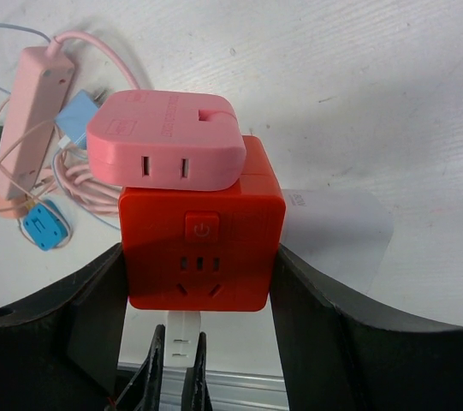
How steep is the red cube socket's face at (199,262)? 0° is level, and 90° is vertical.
28°
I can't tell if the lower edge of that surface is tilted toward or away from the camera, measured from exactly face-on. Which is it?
away
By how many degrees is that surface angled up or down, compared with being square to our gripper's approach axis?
up by 17°
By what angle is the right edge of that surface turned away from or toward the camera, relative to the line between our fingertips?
away by 1°
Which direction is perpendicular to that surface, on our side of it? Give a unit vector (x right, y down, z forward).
x=0.08, y=0.54, z=-0.84
